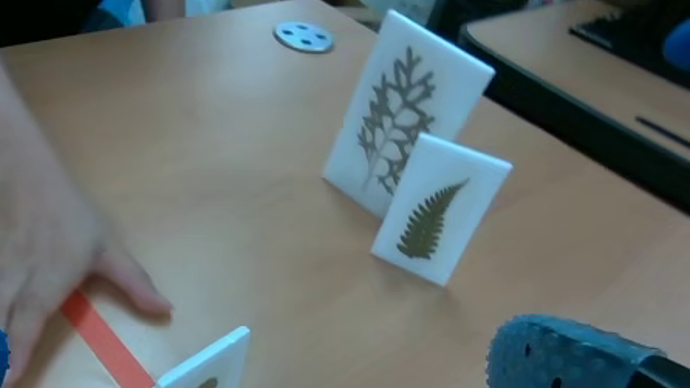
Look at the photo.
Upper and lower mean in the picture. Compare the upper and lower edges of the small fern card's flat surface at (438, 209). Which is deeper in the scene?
Lower
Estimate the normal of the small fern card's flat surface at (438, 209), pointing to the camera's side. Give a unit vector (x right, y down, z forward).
(-0.30, 0.45, -0.84)
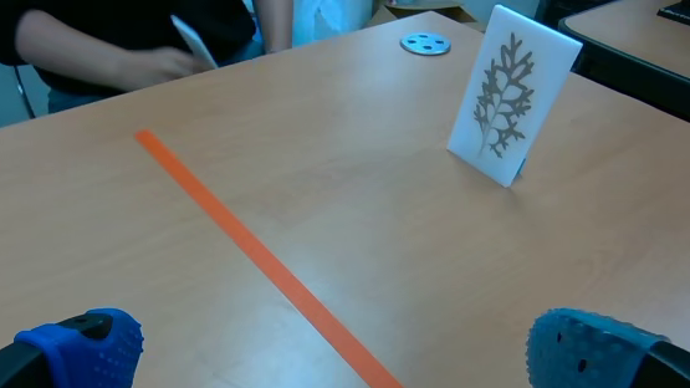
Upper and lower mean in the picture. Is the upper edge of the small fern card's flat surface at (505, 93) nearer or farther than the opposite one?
Nearer
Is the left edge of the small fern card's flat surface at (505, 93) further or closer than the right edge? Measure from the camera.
Further
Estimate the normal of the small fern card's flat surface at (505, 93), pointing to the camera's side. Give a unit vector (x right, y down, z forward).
(-0.71, 0.34, -0.62)
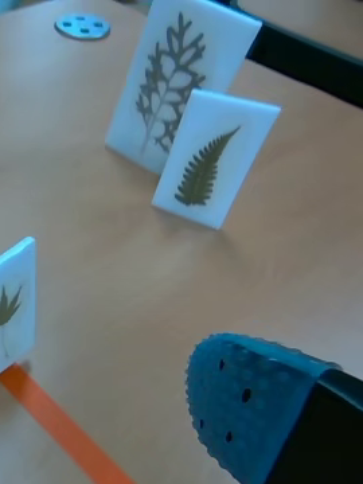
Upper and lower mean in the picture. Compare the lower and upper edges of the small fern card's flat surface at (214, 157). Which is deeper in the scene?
Lower
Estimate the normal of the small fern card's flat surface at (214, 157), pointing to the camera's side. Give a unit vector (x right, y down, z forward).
(-0.20, 0.54, -0.82)
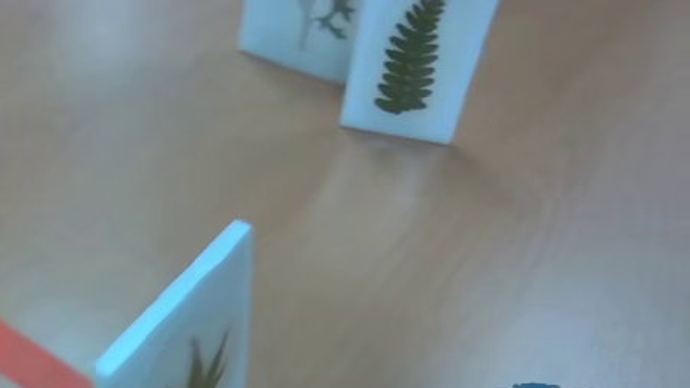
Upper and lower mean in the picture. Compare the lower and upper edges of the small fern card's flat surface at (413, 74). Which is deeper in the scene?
Lower
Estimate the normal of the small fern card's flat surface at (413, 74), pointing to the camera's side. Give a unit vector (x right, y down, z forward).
(-0.03, 0.56, -0.83)
